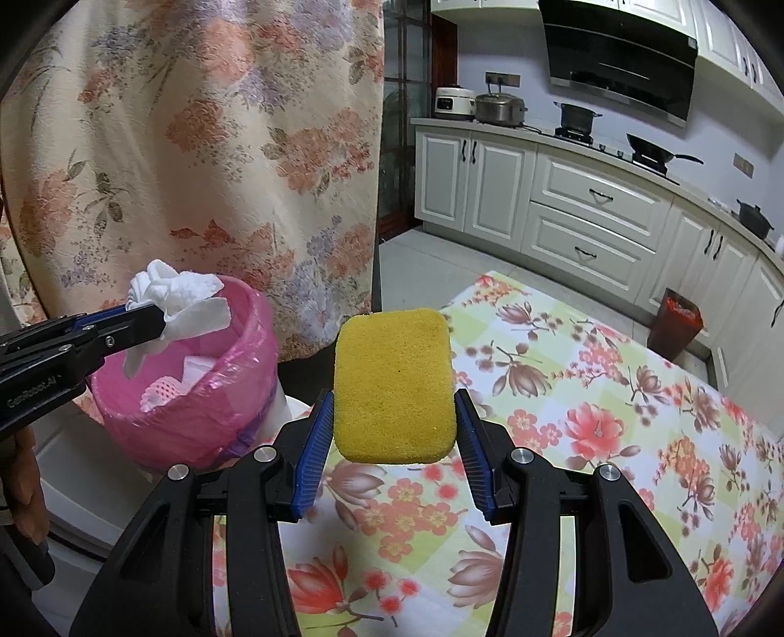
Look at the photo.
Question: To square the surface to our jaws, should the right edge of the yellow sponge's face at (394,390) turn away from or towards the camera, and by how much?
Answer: Turn it away from the camera by 8°

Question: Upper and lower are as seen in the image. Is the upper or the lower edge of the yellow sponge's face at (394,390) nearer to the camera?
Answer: The lower edge

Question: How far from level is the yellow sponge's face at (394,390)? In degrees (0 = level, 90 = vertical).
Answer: 17°

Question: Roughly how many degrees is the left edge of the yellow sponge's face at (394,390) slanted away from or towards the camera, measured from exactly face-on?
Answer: Away from the camera by 8°

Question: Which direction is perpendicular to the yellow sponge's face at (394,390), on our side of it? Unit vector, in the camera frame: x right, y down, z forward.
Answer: x=-0.13, y=-0.57, z=-0.81

